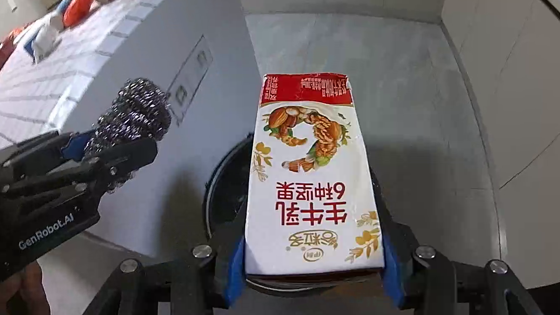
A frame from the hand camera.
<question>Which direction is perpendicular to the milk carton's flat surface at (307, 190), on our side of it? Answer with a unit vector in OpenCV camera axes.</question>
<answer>x=-0.10, y=-0.54, z=-0.84</answer>
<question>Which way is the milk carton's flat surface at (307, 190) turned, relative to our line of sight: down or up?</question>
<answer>up</answer>
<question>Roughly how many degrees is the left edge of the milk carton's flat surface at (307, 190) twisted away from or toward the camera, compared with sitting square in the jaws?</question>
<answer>0 degrees</answer>
